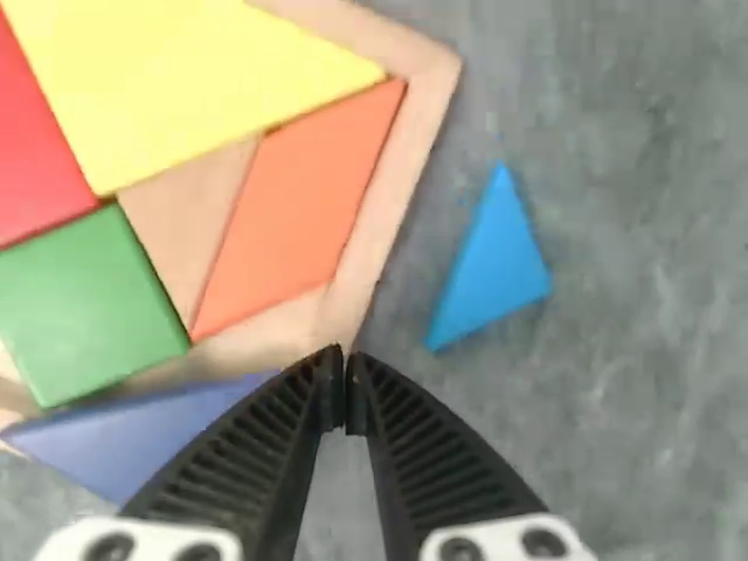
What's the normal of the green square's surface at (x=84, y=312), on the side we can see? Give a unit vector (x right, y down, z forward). [0.07, 0.13, -0.99]
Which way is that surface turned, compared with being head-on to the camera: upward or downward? down
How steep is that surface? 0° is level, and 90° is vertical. 2°
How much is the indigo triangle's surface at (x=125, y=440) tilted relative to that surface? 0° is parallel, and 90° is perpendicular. 4°
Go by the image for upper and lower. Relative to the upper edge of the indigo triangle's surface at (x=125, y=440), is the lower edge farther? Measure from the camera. yes
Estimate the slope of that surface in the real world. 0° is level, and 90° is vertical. 3°
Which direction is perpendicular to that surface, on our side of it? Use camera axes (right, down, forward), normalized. [0.14, 0.13, -0.98]
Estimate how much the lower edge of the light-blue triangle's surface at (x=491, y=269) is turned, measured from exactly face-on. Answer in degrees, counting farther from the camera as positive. 8
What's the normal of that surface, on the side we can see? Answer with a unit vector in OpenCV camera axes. [0.06, 0.15, -0.99]
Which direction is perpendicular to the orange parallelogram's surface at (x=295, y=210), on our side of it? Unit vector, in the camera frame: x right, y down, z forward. [0.12, 0.14, -0.98]
